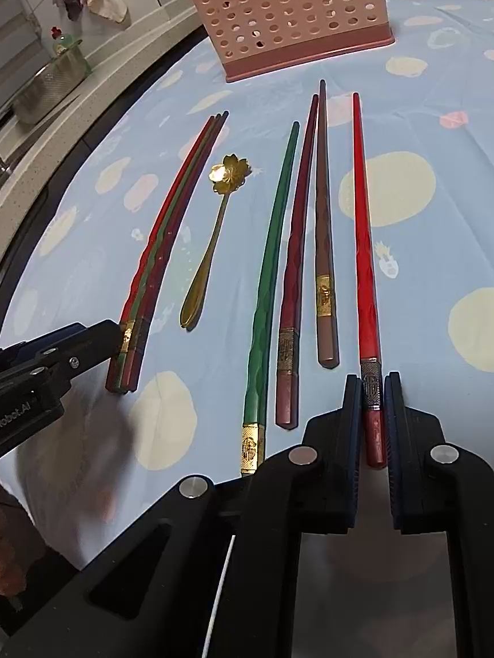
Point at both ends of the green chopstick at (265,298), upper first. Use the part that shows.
(297,122) and (252,476)
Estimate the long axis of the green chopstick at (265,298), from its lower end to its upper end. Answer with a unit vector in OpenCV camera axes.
x=0.12, y=-0.90, z=0.42
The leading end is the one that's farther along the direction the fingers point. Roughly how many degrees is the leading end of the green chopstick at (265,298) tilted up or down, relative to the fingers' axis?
up by 45°
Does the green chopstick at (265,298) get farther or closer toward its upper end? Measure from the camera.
farther
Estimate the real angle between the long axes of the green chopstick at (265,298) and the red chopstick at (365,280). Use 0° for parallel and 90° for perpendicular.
1°
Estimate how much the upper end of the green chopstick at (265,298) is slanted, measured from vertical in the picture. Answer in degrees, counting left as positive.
-7
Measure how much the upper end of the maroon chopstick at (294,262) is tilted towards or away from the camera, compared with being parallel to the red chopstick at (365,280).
0°
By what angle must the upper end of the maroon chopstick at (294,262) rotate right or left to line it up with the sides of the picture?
turn it left by 5°
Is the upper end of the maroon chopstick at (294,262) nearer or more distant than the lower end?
more distant
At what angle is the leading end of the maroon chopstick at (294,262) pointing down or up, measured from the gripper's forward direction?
up by 45°
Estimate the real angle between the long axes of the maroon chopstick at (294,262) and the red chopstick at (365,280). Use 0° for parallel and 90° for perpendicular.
0°
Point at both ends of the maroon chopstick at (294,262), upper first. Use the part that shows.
(316,95) and (286,430)
